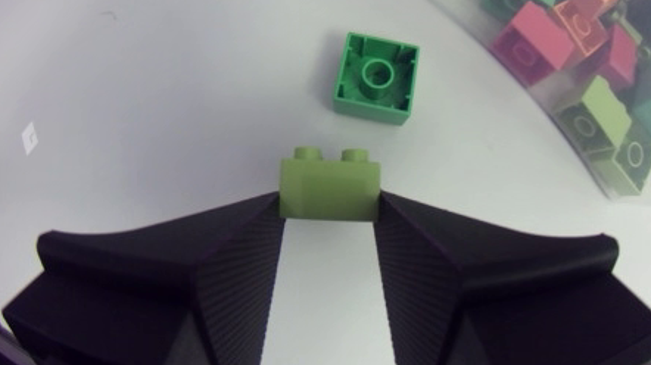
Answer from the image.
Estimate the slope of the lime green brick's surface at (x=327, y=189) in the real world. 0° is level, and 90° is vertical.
8°.
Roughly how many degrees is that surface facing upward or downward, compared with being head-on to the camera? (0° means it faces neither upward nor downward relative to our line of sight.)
Down by 5°.
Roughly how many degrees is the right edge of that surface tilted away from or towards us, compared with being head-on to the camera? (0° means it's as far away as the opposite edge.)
Towards by 1°.
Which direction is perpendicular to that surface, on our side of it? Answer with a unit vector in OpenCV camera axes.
(-0.02, 0.07, -1.00)
